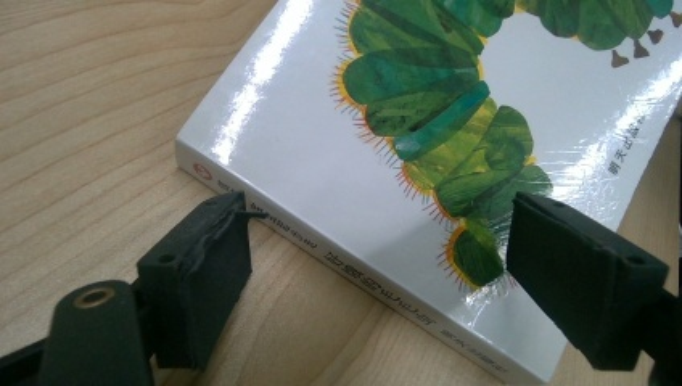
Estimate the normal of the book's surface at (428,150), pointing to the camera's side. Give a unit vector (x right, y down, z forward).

x=0.16, y=-0.21, z=-0.96

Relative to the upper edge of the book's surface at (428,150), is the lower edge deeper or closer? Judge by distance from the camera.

closer

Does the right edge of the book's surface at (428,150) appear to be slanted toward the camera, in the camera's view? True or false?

false

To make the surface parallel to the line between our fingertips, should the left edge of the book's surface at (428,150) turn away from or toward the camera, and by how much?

turn it 9 degrees away from the camera

